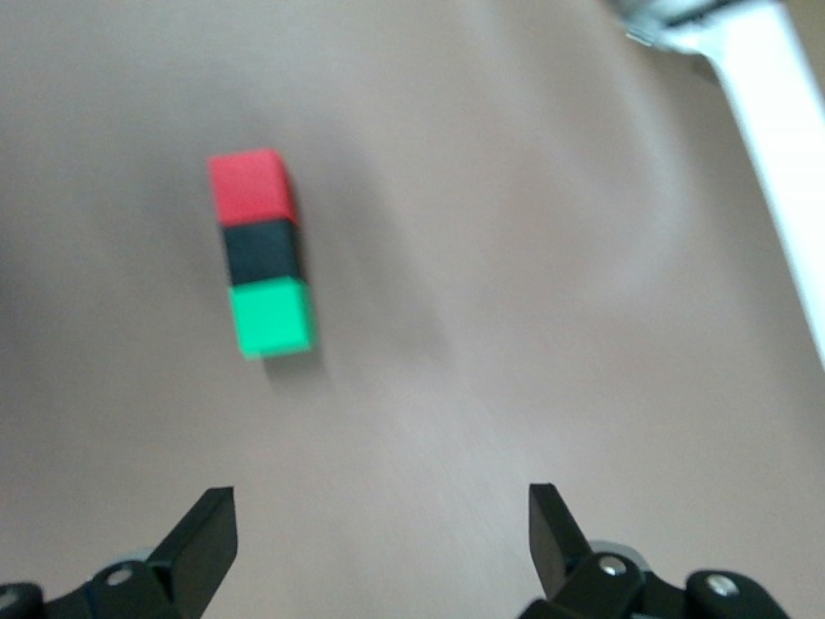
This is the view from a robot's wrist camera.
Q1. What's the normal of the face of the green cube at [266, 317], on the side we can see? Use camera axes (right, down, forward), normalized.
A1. x=0.05, y=-0.01, z=-1.00

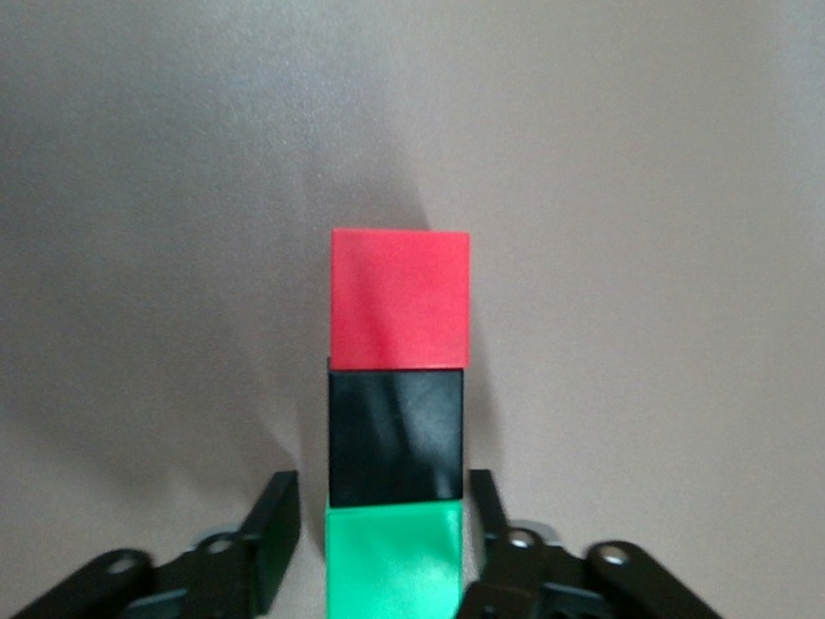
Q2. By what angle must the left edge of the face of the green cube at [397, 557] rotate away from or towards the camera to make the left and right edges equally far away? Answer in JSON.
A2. {"turn": "away", "degrees": 9}

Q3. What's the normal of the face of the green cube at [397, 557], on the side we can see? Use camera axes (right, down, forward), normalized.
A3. x=0.16, y=-0.01, z=-0.99

